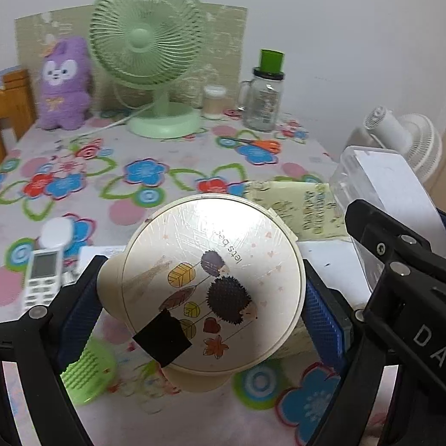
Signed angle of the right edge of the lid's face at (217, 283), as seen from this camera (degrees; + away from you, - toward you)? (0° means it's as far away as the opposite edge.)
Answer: 4
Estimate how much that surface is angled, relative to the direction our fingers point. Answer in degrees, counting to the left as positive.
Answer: 0
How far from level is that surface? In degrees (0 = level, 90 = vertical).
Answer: 36 degrees
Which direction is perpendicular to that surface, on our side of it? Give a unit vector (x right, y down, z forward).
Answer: (0.10, -0.14, -0.99)
